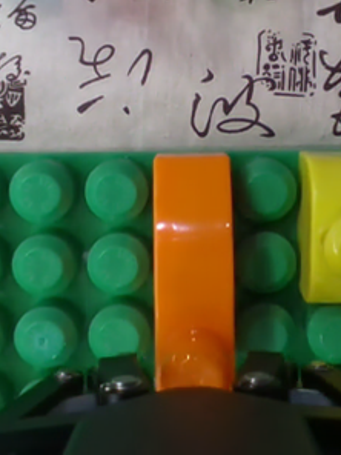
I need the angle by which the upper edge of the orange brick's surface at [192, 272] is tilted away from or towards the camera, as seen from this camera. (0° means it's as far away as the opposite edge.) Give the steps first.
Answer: Normal (right, down, forward): [-0.07, 0.01, -1.00]
Result: 4 deg towards.
